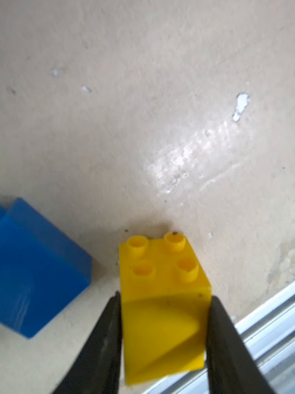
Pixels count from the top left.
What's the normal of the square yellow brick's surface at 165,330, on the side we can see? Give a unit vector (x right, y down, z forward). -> [0.13, 0.31, -0.94]
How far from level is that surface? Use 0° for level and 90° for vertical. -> 6°
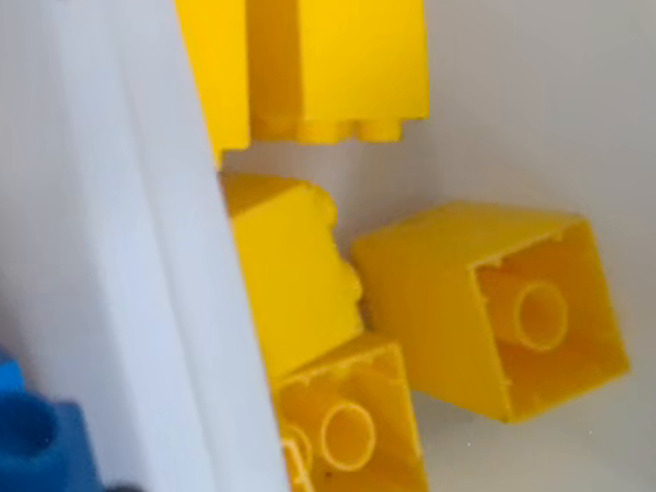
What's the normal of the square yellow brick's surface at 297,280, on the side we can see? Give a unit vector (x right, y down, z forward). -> [0.55, 0.12, -0.83]
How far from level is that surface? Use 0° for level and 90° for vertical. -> 1°
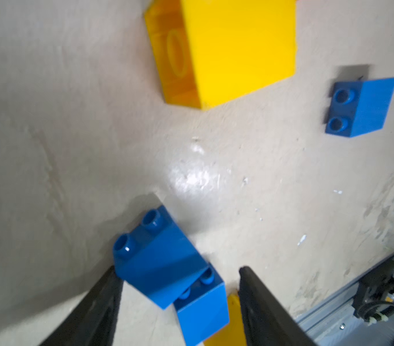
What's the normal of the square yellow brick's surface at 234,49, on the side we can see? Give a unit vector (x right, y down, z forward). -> [0.47, 0.34, -0.82]
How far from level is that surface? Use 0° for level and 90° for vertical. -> 0°
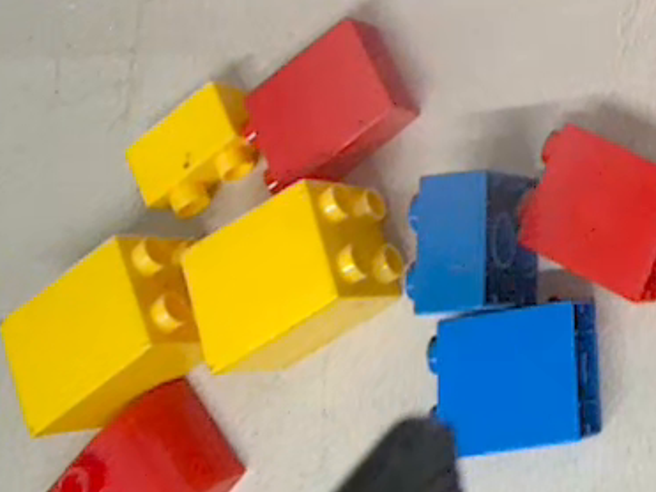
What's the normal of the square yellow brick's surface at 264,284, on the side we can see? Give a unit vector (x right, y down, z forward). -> [-0.55, -0.06, -0.83]
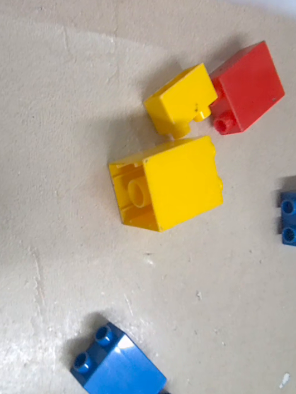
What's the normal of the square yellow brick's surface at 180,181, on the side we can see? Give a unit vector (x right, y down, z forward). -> [0.57, 0.04, -0.82]
